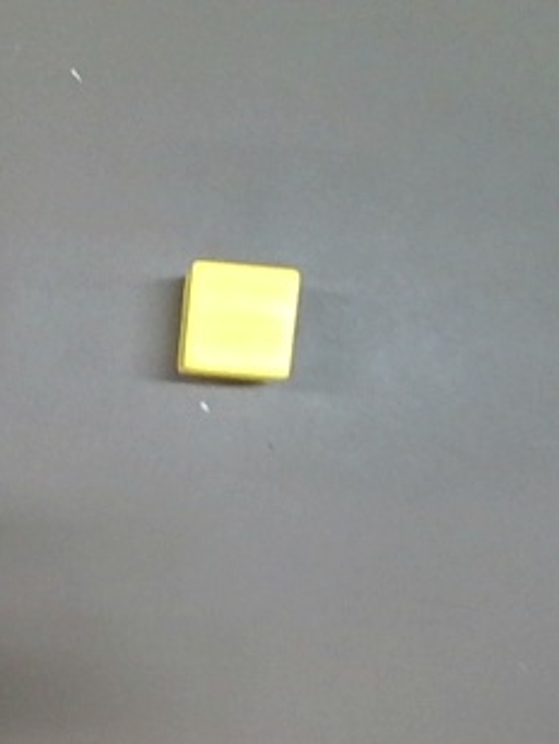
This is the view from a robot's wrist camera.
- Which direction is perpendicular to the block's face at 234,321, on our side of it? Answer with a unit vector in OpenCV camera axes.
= x=0.14, y=0.00, z=-0.99
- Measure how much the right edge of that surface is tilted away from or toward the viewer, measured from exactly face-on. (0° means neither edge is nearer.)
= away by 5 deg
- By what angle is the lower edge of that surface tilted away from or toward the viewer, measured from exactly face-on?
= toward by 3 deg
